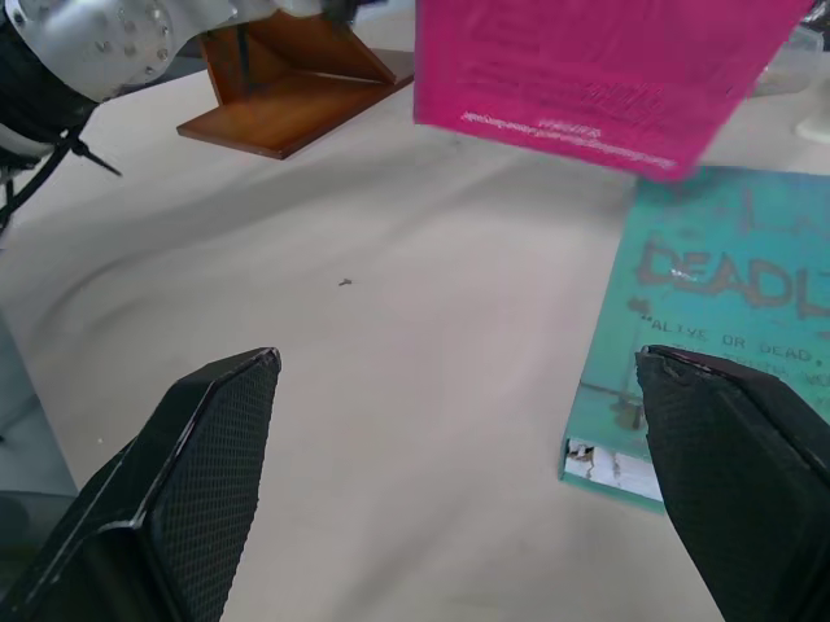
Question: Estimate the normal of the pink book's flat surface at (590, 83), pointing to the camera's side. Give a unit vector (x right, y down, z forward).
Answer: x=-0.26, y=0.81, z=-0.52

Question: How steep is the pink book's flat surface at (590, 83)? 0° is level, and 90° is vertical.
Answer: 78 degrees.

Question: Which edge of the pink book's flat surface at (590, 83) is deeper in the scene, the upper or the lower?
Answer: The lower edge.

